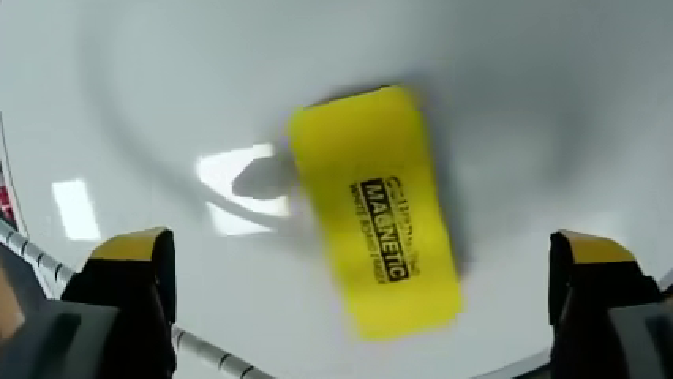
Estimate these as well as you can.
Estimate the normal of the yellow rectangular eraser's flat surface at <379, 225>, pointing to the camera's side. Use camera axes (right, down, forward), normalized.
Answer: [-0.11, 0.23, -0.97]
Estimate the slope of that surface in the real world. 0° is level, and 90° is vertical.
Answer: 3°
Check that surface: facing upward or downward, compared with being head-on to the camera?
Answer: downward
